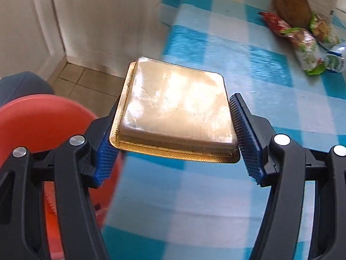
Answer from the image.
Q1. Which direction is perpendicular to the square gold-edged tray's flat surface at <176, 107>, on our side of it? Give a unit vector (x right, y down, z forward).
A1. [0.19, -0.57, -0.80]

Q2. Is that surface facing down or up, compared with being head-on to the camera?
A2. up

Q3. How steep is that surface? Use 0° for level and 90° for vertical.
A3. 11 degrees

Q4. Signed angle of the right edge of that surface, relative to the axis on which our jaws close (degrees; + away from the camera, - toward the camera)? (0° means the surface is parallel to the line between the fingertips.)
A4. 11

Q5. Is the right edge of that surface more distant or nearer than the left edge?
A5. more distant

